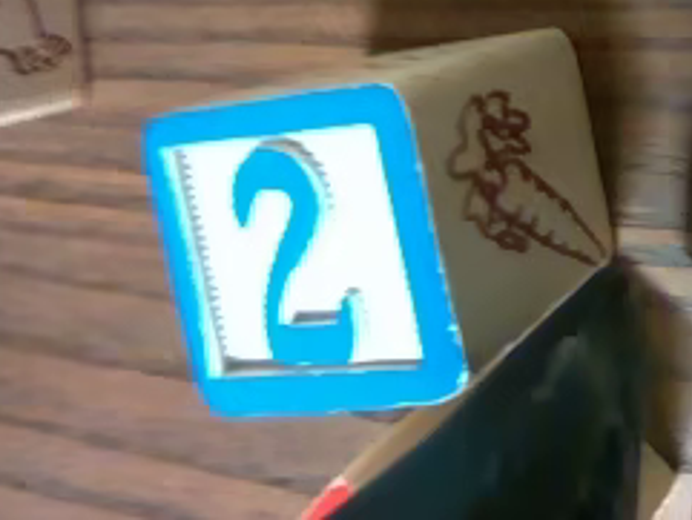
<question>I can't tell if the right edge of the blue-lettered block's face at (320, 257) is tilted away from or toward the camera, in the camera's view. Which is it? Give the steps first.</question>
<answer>Normal (right, down, forward): [-0.63, 0.33, -0.70]
Result: toward the camera</answer>
